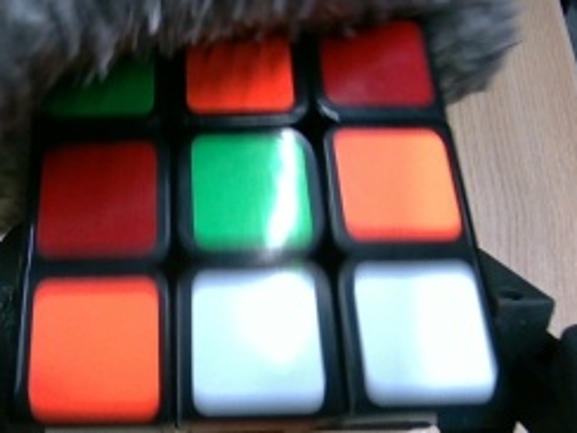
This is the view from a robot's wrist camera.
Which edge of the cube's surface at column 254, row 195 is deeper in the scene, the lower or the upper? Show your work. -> Normal (right, down, forward): [0.11, -0.37, -0.92]
Result: upper
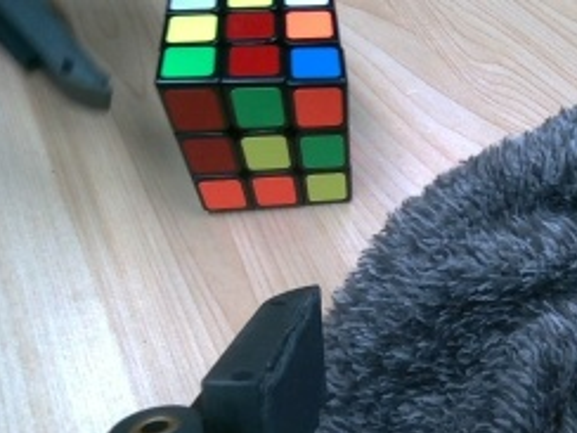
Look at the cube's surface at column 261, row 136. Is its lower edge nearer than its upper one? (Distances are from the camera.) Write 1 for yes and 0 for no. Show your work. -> Normal (right, down, forward): [0.03, 0.75, -0.67]
Result: 0
